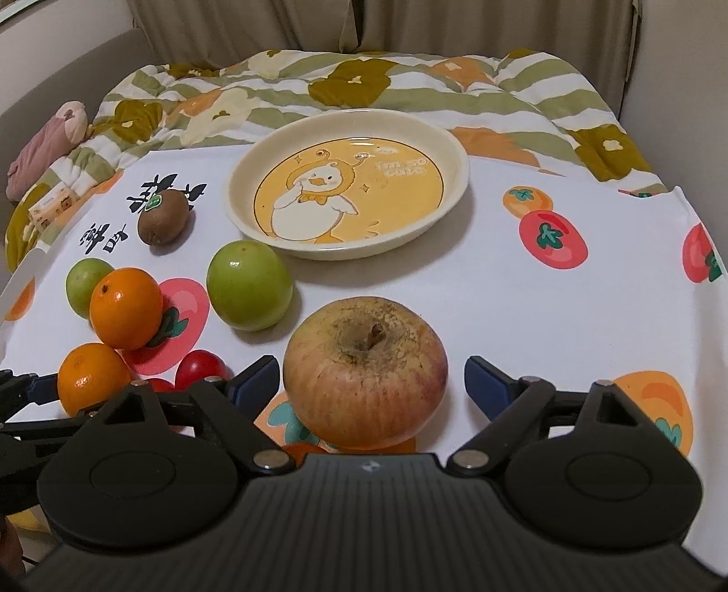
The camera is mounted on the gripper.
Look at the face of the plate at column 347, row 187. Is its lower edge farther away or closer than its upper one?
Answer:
closer
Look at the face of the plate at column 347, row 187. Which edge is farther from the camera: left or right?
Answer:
the left edge
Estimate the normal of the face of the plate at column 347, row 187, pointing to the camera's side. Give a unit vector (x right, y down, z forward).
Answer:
[-0.09, -0.56, -0.83]
